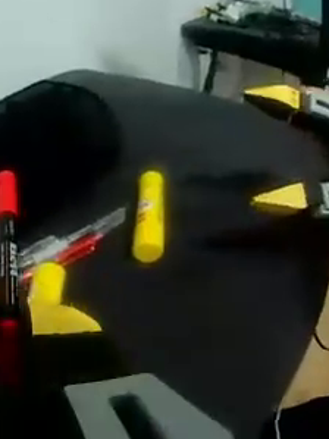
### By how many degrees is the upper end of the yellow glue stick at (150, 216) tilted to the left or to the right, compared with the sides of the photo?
To the right by 4 deg.

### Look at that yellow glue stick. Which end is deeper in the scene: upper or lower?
The upper end.

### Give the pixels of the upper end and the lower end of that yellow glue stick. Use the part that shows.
(152, 171) and (146, 262)

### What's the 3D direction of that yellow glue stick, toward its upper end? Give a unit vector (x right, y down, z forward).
(0.00, -0.73, 0.68)

